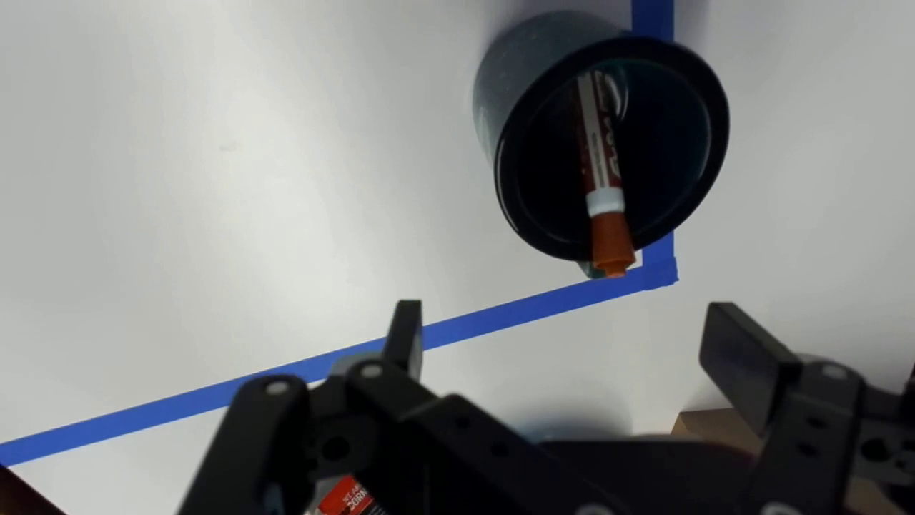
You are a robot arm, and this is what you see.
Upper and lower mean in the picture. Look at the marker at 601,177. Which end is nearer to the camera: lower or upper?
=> Lower.
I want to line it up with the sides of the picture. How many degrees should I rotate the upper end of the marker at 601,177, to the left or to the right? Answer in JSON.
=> {"turn": "right", "degrees": 8}
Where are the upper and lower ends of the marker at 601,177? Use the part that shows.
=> 586,73 and 616,277
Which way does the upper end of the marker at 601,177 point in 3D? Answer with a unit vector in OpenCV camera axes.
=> [-0.07, -0.97, 0.24]
